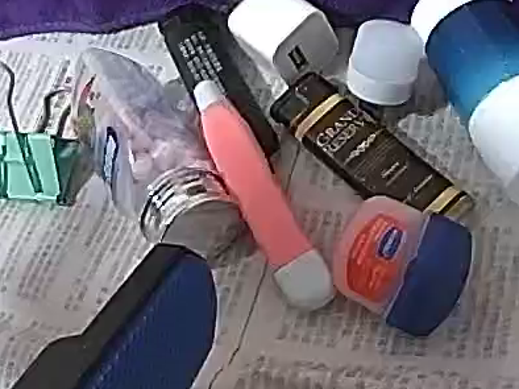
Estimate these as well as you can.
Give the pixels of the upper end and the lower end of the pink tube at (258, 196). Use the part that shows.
(200, 82) and (320, 307)

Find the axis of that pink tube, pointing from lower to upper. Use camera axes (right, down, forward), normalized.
x=-0.42, y=-0.79, z=0.45

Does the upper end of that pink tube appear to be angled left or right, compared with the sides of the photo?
left

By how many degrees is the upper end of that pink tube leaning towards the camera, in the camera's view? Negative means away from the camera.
-27

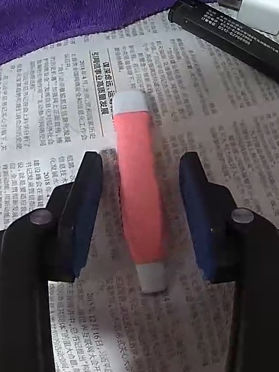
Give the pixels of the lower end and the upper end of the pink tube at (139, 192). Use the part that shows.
(153, 293) and (126, 90)

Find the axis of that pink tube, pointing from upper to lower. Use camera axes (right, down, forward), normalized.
x=0.12, y=0.97, z=-0.23

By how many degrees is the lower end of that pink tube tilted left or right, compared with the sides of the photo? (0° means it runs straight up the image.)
7° right

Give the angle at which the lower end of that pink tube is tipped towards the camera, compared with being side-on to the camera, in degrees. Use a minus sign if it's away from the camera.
13

